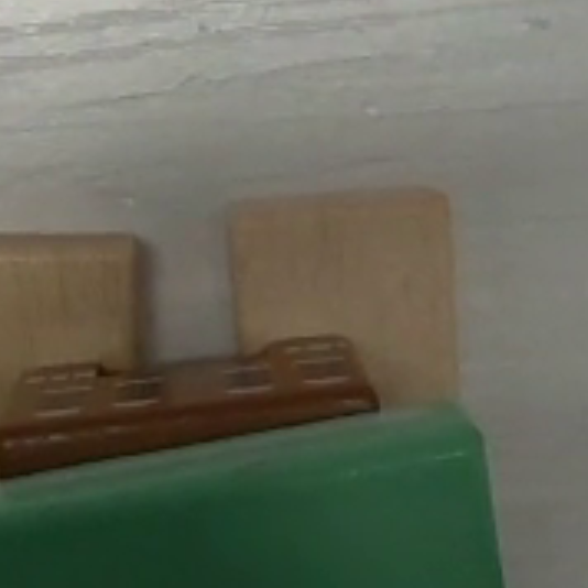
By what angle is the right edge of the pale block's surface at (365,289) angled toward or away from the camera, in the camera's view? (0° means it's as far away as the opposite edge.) Away from the camera by 6 degrees
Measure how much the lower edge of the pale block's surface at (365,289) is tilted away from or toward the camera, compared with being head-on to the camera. Away from the camera by 9 degrees
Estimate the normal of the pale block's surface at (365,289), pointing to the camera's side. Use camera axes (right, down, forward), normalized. [0.04, 0.15, -0.99]
